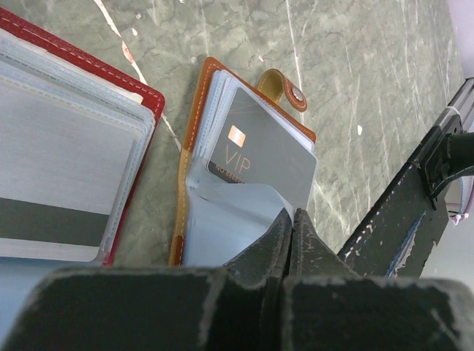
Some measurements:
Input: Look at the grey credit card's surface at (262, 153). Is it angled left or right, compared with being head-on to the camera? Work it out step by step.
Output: Normal (right, down, forward): [0.64, 0.03, -0.77]
Result: Right.
